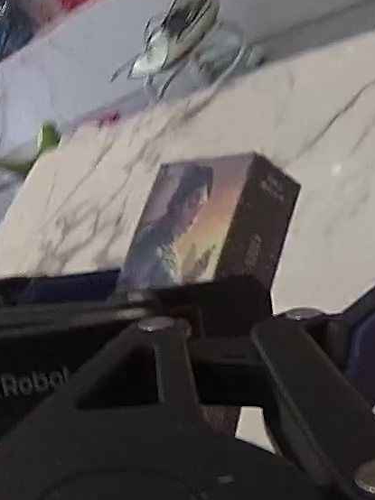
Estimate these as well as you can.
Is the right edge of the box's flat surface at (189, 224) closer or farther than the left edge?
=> Closer
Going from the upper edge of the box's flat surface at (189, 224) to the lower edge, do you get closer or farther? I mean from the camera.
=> Closer
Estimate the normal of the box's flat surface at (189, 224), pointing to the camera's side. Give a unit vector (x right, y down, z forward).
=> (-0.74, -0.42, -0.53)
